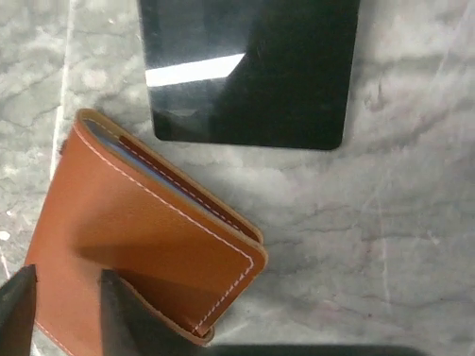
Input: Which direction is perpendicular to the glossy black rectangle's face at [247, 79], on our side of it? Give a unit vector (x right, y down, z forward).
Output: (-0.30, 0.42, -0.85)
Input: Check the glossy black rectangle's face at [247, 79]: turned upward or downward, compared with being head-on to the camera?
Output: Downward.
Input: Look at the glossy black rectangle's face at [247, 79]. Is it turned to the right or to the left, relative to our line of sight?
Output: To the left.
